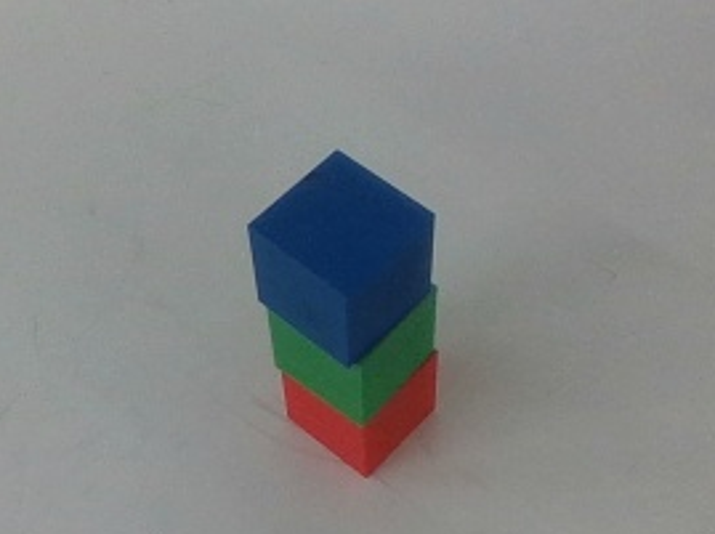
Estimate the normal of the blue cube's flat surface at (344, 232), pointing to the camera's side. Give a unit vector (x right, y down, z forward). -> x=-0.05, y=-0.54, z=-0.84
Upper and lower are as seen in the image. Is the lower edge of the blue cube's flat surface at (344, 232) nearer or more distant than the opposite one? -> Nearer
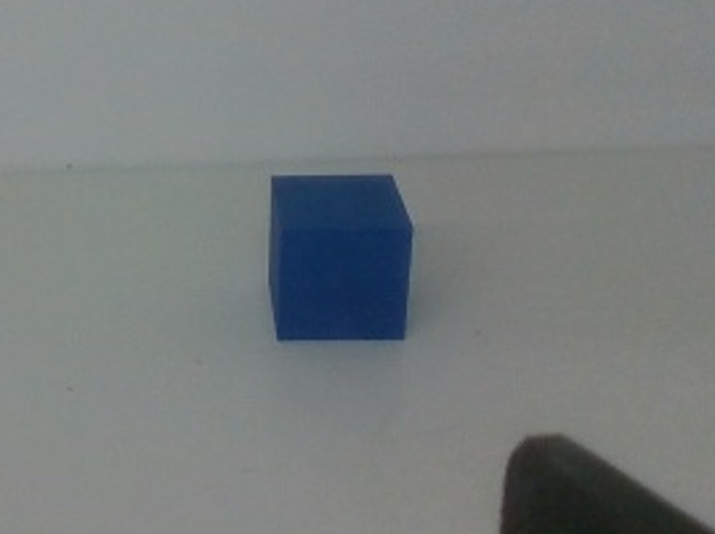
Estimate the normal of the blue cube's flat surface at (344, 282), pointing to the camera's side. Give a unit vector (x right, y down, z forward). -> x=0.10, y=0.50, z=-0.86
